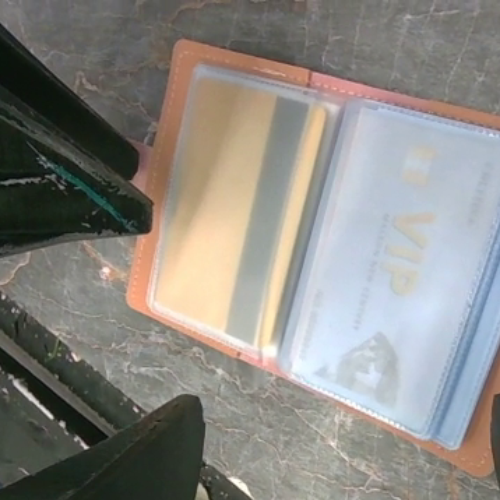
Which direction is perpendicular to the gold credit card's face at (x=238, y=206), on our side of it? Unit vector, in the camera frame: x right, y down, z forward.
x=-0.61, y=-0.02, z=-0.79
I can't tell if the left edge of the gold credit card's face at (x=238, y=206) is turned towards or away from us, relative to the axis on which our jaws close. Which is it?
away
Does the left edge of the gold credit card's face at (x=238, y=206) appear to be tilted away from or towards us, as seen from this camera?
away
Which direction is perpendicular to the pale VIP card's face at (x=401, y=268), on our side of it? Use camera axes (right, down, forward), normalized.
x=-0.60, y=-0.01, z=-0.80
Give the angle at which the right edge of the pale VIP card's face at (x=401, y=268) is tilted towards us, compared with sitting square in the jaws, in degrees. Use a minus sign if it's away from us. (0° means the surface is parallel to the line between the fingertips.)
27
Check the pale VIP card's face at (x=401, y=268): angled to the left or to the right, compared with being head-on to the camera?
left
